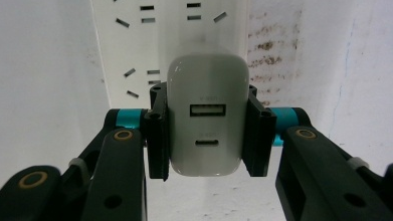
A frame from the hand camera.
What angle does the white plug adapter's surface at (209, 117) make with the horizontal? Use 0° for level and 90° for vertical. 7°.
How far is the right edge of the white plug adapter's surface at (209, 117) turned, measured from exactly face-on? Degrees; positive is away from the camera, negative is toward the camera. 6
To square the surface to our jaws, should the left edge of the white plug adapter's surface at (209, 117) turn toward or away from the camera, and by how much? Turn it toward the camera by 2°.
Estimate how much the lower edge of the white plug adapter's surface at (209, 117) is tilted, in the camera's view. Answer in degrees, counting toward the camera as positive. -20
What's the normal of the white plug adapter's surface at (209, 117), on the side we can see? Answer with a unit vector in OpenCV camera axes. [0.05, 0.30, -0.95]
